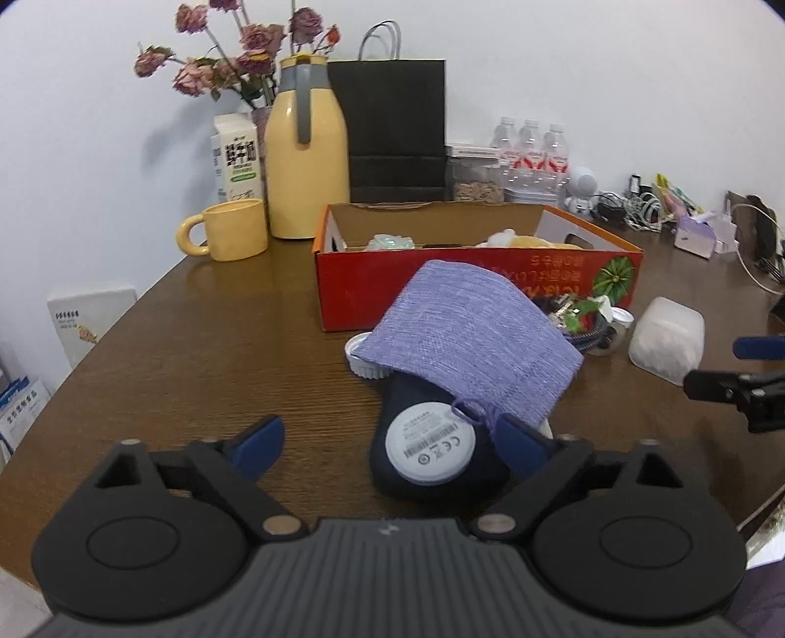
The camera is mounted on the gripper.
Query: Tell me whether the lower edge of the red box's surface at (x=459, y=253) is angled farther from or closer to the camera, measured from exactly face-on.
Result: farther
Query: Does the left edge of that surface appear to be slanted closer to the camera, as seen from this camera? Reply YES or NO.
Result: YES
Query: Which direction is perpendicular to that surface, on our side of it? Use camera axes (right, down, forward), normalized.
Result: [0.13, 0.52, -0.85]
